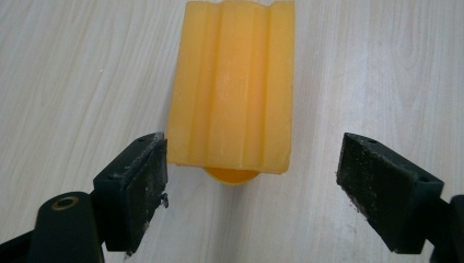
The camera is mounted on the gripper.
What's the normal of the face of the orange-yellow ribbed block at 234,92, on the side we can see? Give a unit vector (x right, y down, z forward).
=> [-0.10, -0.22, -0.97]
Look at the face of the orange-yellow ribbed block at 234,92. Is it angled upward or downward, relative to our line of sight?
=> up
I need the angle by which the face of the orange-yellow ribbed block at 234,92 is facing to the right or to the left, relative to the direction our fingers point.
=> left by 7 deg
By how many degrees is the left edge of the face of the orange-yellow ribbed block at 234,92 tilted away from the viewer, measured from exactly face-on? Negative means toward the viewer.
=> 6
